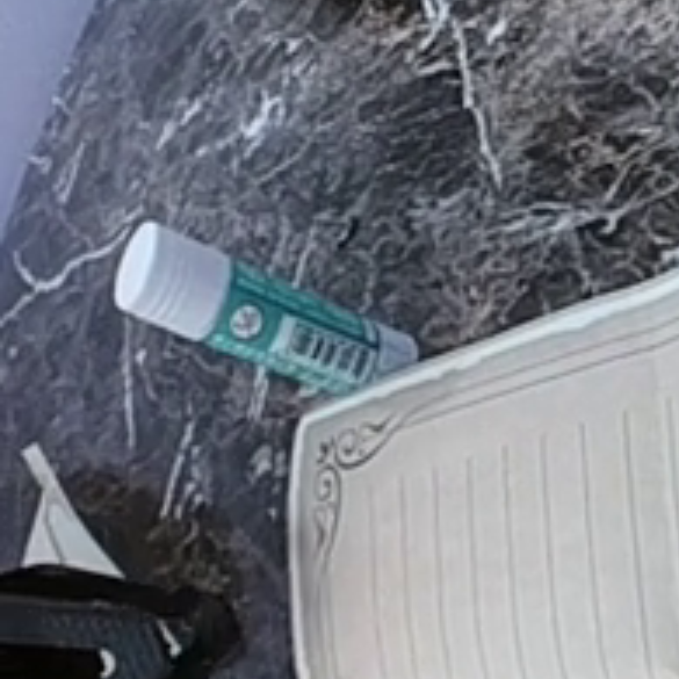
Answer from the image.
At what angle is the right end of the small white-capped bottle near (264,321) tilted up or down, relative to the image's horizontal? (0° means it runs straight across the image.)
22° down
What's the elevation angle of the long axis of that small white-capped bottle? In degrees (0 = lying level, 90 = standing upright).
88°
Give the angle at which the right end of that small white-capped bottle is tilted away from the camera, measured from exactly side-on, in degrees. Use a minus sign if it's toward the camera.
28
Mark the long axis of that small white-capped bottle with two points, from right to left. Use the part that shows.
(409,377) and (120,261)
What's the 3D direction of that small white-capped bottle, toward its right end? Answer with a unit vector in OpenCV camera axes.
[0.80, 0.30, 0.52]
